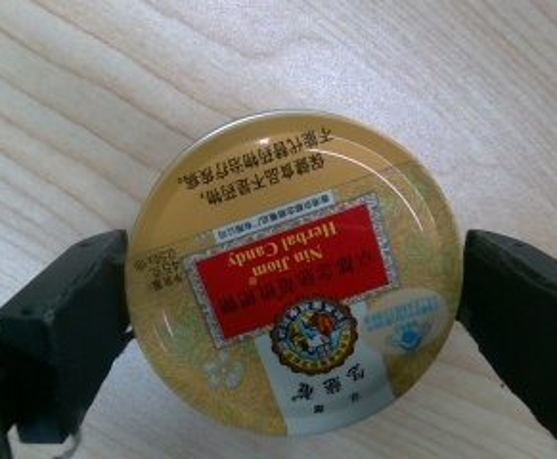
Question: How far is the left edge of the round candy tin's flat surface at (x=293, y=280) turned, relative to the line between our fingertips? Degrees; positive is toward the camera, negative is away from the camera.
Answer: 2

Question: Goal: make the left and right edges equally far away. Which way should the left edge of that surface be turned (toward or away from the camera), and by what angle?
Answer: turn it 7° away from the camera

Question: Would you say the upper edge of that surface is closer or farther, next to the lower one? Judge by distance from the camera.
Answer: closer

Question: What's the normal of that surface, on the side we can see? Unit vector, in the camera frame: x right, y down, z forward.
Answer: [0.09, 0.19, -0.98]

